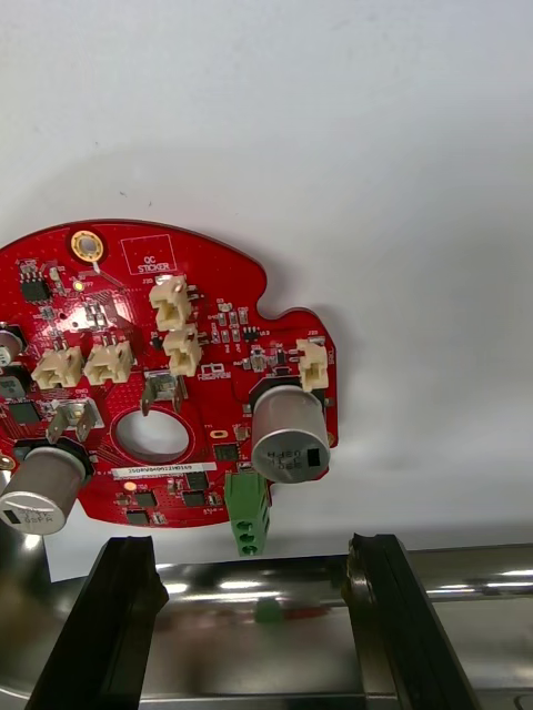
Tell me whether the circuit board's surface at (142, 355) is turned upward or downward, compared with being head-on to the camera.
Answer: Down.
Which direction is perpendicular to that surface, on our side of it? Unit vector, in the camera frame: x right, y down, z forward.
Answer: x=0.01, y=0.56, z=-0.83
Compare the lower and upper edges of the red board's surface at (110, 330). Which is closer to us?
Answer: The upper edge.
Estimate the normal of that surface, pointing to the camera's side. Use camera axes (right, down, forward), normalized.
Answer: x=0.01, y=0.56, z=-0.83
